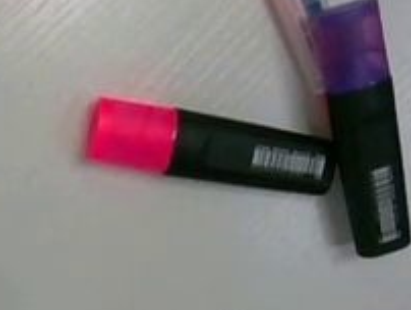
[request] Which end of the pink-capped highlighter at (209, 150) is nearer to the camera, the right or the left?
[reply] left
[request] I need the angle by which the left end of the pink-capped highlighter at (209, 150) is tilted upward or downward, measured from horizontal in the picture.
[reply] 10° up
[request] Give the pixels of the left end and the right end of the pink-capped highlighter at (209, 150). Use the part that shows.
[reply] (89, 130) and (334, 171)
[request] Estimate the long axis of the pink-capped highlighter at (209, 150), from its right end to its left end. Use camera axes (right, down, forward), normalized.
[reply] [-0.92, -0.16, -0.36]
